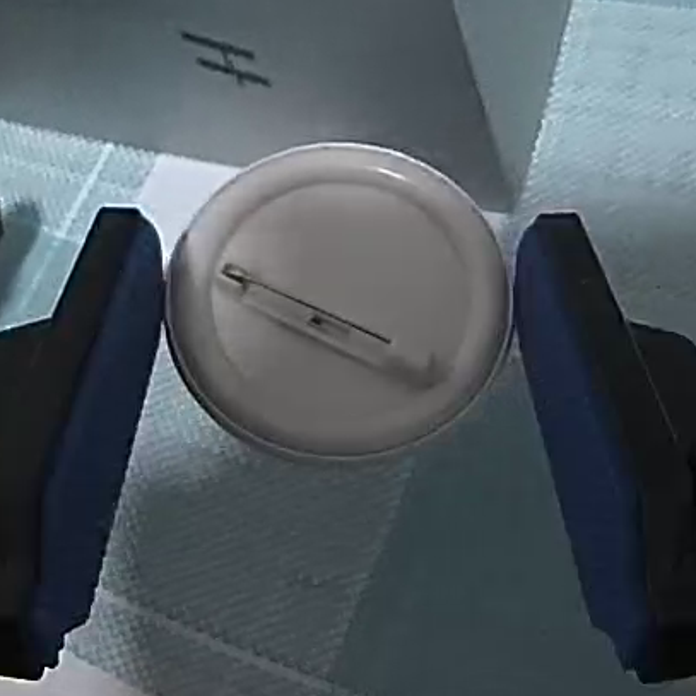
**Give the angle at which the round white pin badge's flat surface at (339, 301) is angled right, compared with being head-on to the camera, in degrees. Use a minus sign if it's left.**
0

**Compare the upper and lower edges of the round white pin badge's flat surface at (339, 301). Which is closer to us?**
Lower

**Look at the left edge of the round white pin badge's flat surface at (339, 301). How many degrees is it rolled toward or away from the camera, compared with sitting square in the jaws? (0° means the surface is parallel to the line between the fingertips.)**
1° away

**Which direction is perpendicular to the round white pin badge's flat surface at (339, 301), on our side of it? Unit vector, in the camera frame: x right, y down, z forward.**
x=0.00, y=-0.24, z=-0.97

